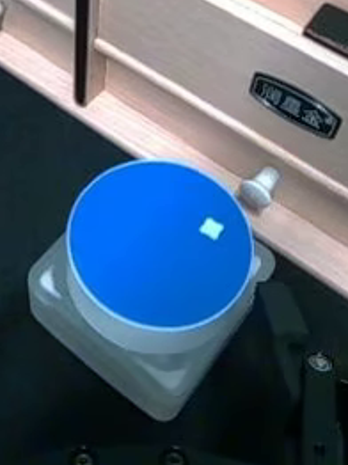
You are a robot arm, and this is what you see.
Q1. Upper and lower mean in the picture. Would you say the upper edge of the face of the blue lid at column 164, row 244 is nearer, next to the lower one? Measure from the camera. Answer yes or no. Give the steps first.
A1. Normal (right, down, forward): [0.09, -0.47, -0.88]
Result: No

